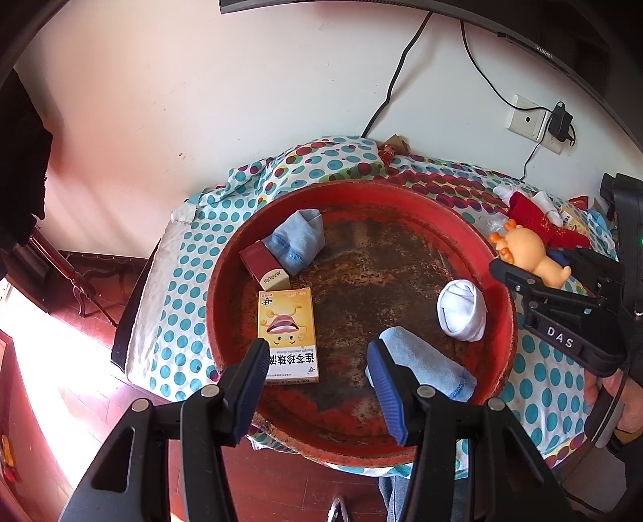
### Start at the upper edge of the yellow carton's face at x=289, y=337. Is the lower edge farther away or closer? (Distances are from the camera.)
closer

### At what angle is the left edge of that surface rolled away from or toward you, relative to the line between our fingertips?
away by 1°

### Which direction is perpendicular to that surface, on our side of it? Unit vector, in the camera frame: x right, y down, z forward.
[0.01, -0.62, -0.79]

